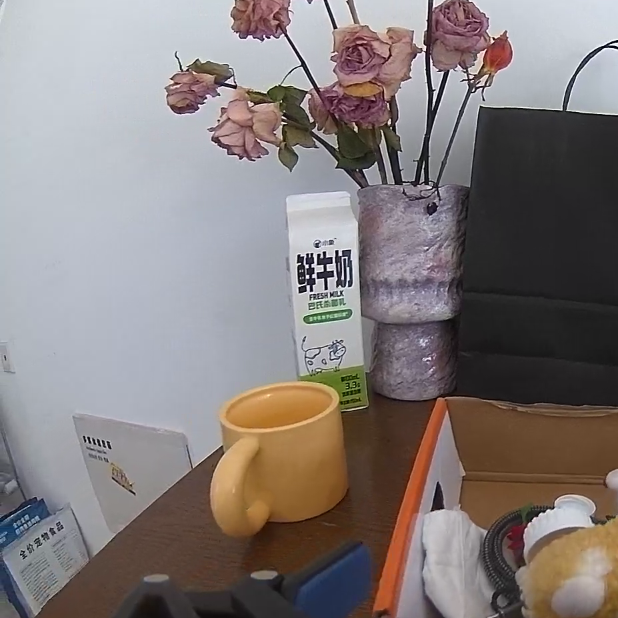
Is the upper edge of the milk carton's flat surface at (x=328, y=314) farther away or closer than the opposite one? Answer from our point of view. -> closer
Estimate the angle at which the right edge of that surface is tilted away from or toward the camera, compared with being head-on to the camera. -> away by 9°
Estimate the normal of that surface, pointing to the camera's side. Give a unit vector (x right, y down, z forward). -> [0.12, 0.16, -0.98]
